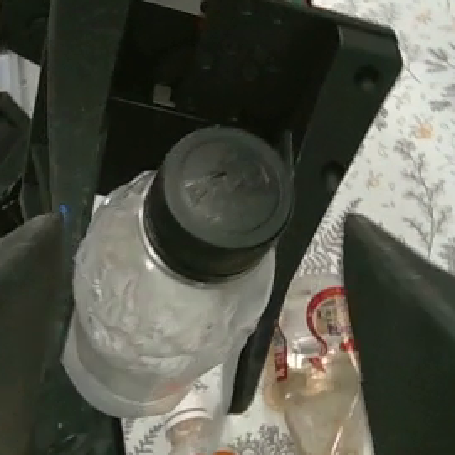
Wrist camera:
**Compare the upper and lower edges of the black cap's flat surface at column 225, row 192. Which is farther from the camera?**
Upper.

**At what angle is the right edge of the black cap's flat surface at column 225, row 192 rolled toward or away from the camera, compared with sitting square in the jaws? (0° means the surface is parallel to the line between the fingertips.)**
8° away.

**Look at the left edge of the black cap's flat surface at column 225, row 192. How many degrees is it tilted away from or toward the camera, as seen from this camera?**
10° toward.

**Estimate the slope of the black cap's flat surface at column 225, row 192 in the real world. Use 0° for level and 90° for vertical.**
28°.

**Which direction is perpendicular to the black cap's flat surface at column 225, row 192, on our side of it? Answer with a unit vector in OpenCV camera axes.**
[0.17, -0.36, -0.92]

